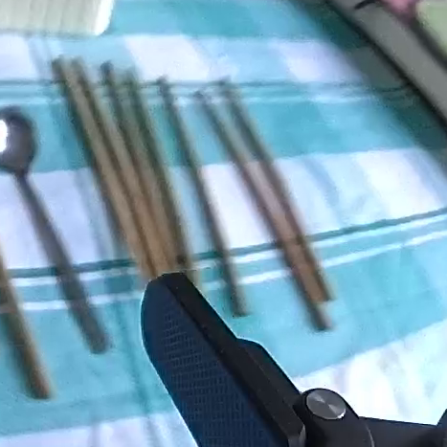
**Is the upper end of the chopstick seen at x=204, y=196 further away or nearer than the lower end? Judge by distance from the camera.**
further away

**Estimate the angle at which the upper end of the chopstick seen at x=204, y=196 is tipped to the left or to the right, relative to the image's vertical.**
19° to the left

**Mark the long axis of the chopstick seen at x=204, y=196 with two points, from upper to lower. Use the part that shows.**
x=159, y=78 and x=241, y=316

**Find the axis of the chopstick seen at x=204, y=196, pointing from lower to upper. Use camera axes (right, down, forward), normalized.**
[-0.29, -0.75, 0.59]

